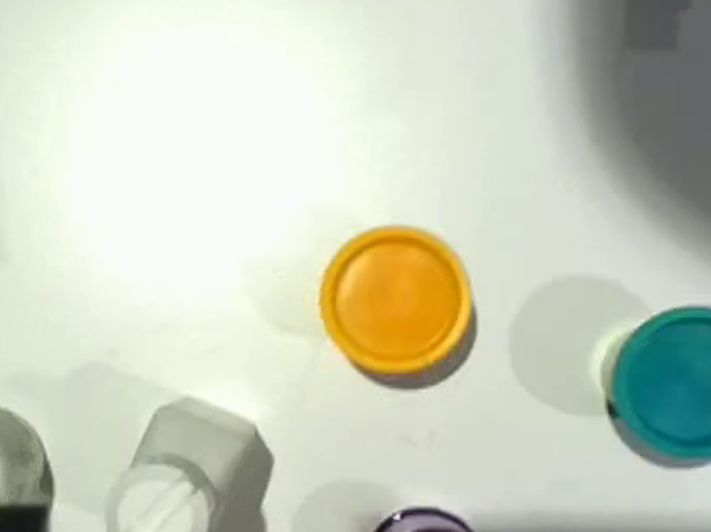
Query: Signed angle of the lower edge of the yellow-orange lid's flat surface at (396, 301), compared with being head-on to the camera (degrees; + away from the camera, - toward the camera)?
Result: -1
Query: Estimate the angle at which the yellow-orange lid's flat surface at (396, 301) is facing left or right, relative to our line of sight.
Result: 2° left
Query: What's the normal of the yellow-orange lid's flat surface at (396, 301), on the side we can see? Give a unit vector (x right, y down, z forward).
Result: [-0.06, -0.04, -1.00]
